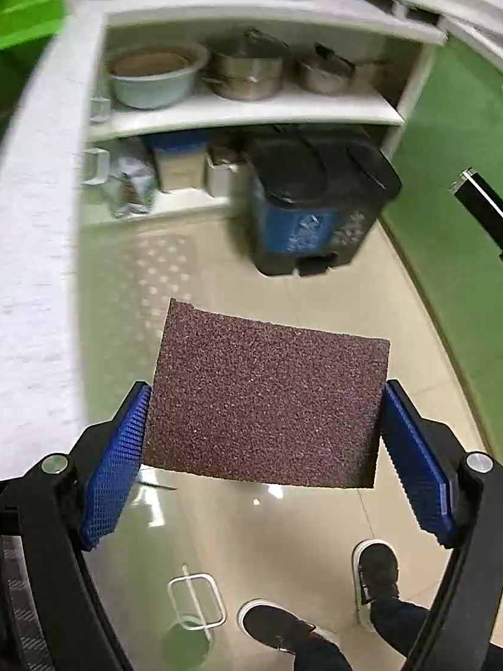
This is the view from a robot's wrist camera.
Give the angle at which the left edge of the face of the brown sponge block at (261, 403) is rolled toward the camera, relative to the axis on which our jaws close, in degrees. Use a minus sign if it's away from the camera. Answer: 9
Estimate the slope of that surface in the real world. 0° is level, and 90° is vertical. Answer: 16°
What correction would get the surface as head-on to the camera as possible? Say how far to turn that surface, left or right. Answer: turn it 9° left
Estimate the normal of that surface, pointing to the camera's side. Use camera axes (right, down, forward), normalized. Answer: x=0.13, y=-0.15, z=-0.98
